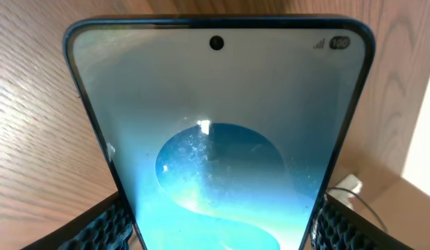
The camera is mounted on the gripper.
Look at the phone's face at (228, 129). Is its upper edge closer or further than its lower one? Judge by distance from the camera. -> Closer
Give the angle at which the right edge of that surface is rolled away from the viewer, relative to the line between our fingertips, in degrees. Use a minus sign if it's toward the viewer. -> -3
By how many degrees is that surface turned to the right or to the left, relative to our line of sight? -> 2° to the left
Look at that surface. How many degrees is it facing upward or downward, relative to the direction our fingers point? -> 4° downward
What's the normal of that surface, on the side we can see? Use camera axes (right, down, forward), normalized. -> (-0.08, 0.50, -0.86)
